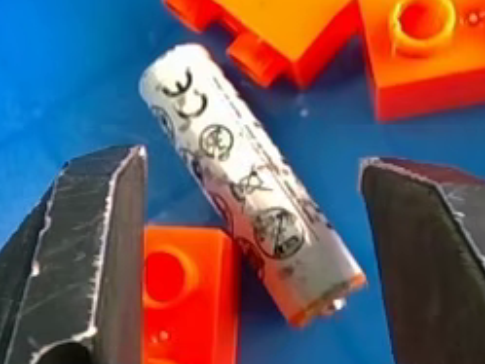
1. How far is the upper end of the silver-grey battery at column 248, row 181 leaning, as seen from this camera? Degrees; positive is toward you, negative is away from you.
-16
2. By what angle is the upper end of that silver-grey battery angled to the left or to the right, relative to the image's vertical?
left by 33°
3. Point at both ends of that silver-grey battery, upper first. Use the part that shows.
column 165, row 53 and column 333, row 312
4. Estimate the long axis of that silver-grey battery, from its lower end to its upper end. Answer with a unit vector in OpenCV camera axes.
(-0.52, -0.81, 0.27)
